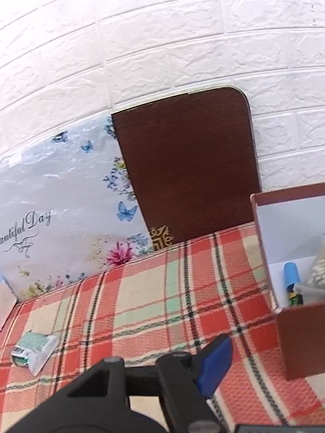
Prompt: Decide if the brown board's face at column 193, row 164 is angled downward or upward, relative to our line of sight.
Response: downward

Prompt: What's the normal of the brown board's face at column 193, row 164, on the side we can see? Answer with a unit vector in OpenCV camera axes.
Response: [-0.02, 0.34, -0.94]

